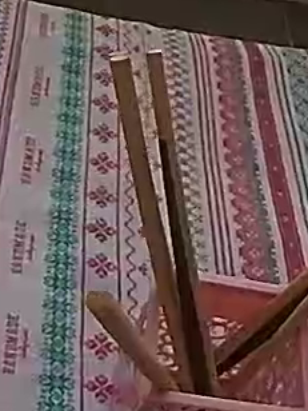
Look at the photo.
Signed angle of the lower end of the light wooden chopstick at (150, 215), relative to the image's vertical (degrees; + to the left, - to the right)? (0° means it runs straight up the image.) -12
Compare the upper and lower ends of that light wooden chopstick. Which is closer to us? upper
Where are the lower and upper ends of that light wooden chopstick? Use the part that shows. (185, 373) and (119, 53)
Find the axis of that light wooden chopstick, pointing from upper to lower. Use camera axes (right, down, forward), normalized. [0.16, 0.90, 0.41]
